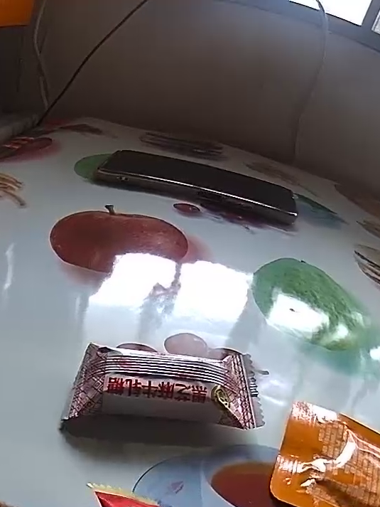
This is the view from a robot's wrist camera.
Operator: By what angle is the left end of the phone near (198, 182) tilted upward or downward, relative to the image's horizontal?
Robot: Upward by 14 degrees.
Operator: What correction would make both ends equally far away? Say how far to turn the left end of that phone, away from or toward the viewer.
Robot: Turn it toward the viewer by 4 degrees.
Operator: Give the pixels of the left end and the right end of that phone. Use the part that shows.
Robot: (97, 162) and (298, 212)
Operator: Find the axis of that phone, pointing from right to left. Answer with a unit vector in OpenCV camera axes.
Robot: (-0.96, -0.26, 0.04)
